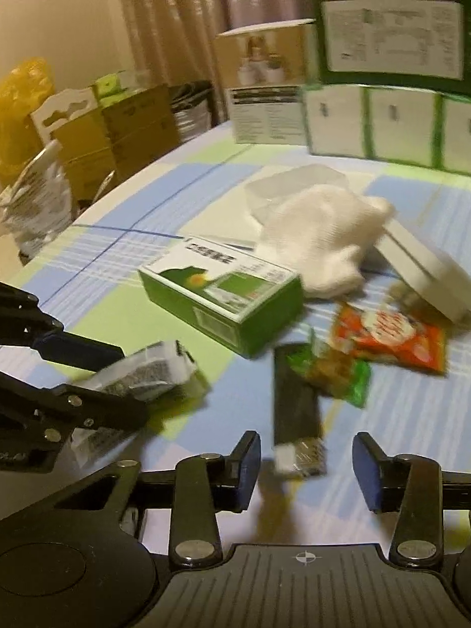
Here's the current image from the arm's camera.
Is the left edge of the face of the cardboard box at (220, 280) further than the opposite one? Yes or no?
yes
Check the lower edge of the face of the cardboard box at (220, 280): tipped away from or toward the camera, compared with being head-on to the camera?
toward
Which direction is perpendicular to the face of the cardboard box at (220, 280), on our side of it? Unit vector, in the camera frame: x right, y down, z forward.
x=-0.21, y=-0.76, z=-0.62
